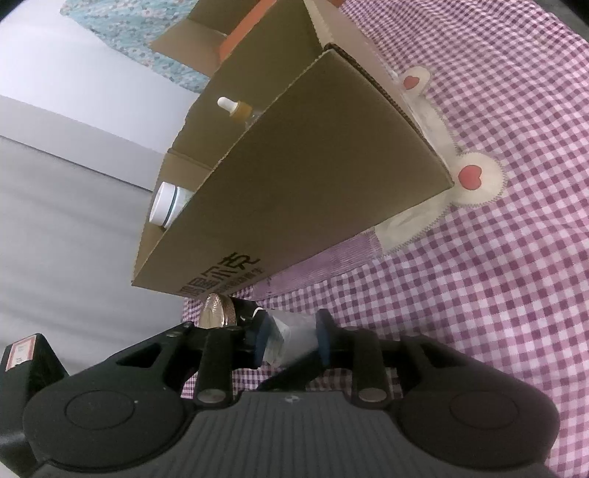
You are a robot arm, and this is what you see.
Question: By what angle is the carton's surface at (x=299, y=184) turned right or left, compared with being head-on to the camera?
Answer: Right by 5°.

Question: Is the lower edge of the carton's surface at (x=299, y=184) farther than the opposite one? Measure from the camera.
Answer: Yes.

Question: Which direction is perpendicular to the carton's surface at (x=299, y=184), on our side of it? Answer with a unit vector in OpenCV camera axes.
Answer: (0.04, 0.88, -0.47)

